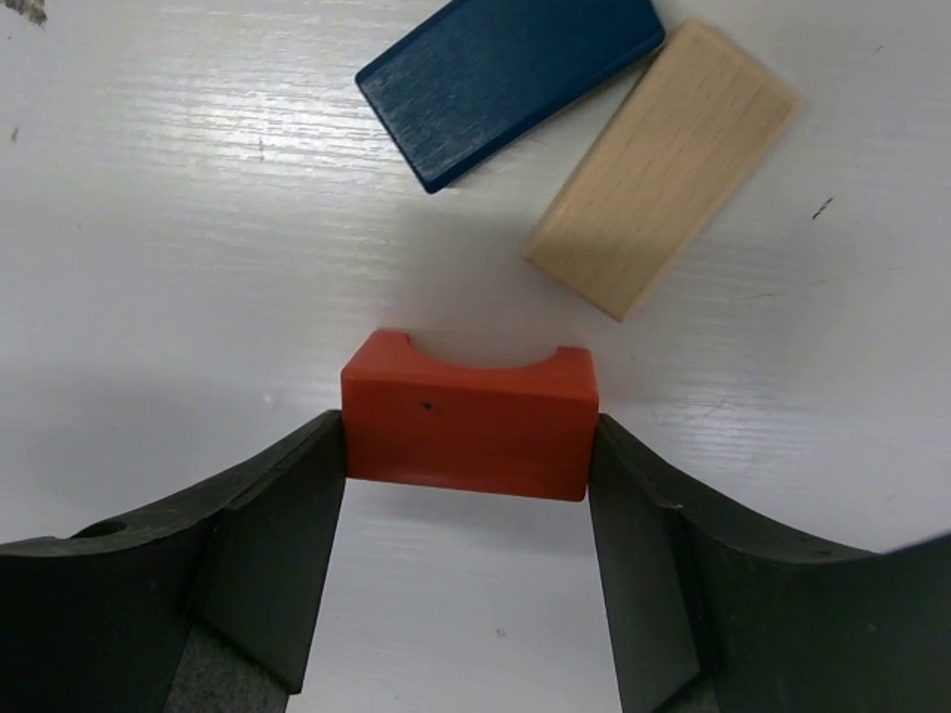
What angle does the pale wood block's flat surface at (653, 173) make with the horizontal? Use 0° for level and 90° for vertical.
4°
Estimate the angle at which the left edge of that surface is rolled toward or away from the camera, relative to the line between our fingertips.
away by 9°
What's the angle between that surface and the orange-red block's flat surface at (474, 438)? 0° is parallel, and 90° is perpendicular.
5°
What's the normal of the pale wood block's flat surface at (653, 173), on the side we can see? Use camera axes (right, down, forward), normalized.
(-0.18, 0.37, -0.91)
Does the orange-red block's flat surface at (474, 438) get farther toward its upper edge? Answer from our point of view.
no
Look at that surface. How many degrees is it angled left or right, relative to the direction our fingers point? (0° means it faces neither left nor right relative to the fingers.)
left by 6°
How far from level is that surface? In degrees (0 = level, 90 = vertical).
3°
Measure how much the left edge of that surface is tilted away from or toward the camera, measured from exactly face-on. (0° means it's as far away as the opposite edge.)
away by 7°
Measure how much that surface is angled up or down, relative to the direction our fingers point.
up by 31°
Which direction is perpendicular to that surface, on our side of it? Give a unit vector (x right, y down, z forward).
(-0.11, 0.33, -0.94)
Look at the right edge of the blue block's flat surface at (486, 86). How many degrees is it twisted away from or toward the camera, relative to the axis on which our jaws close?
toward by 5°
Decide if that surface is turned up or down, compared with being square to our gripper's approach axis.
up
